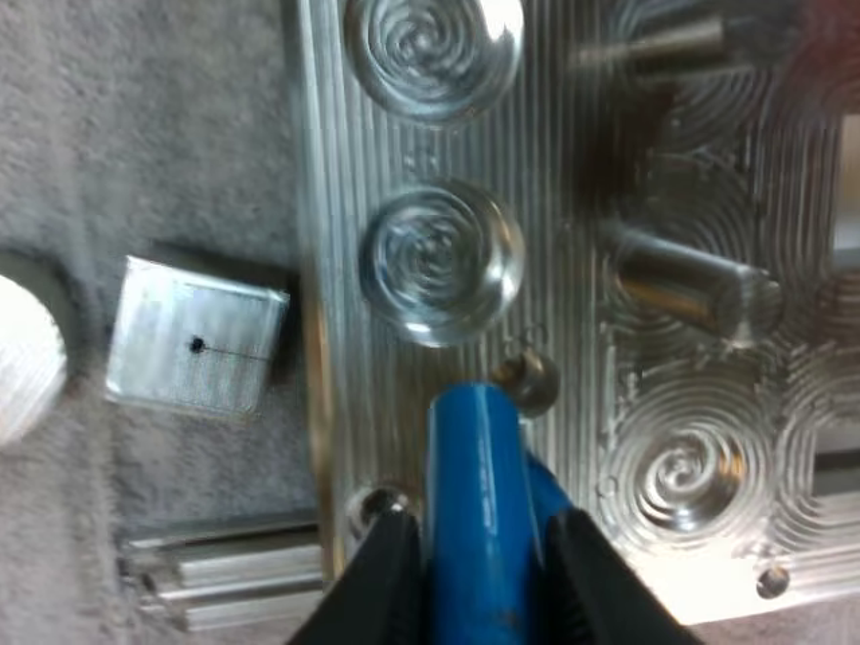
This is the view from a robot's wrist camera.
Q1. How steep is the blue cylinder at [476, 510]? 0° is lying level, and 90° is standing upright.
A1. 72 deg

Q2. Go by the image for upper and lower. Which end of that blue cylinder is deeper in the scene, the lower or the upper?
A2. Upper

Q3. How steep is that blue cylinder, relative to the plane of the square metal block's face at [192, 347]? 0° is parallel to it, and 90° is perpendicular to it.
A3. 71 deg

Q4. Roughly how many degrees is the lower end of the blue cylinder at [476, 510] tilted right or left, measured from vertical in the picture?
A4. Right by 1 deg

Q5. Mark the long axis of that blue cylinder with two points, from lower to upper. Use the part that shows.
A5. [478, 644] and [475, 385]

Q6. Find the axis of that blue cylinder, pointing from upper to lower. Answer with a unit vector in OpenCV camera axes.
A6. x=-0.04, y=0.44, z=-0.90

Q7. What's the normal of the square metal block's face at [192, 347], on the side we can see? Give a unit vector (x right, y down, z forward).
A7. x=0.19, y=0.21, z=-0.96

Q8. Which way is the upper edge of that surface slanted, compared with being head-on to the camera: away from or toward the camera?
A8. Toward

